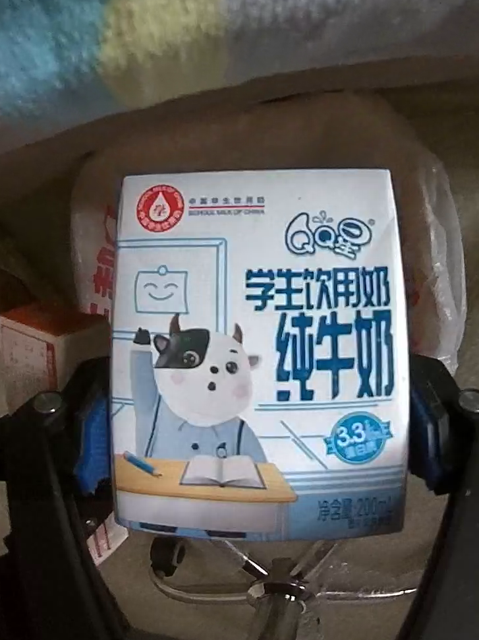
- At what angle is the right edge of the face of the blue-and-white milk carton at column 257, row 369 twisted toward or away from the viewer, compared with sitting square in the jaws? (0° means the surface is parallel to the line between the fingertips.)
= 2 deg toward
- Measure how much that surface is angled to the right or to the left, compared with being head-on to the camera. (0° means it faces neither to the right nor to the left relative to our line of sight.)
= 3 deg left
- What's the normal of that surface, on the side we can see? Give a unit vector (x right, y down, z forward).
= x=-0.09, y=-0.06, z=-0.99
